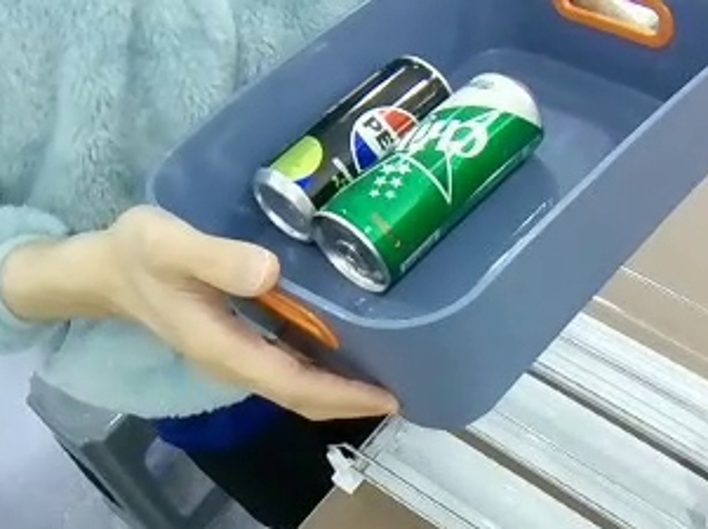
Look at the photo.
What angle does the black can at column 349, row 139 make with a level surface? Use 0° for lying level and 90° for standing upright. 4°
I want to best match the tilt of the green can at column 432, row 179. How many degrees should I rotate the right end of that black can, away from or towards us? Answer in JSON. {"turn": "away", "degrees": 3}
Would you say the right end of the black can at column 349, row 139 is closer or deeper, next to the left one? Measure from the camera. deeper
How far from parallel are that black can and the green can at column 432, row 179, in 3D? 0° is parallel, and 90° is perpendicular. 4°
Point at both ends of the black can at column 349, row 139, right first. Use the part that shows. column 433, row 65 and column 268, row 216
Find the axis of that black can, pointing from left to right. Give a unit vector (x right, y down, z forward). [0.67, -0.69, 0.28]
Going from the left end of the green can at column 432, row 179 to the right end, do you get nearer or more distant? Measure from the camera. more distant
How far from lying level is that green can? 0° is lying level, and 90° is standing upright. 1°
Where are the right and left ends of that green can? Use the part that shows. column 529, row 91 and column 339, row 270
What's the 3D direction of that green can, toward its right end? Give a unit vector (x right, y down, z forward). [0.66, -0.67, 0.34]
